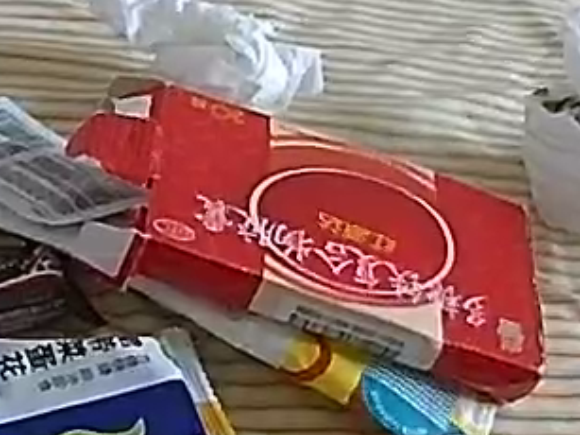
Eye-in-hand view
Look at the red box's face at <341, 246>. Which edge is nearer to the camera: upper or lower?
the lower edge
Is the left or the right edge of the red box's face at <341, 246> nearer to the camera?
the left edge
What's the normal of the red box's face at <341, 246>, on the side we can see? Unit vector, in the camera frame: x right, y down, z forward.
[0.41, -0.64, -0.65]
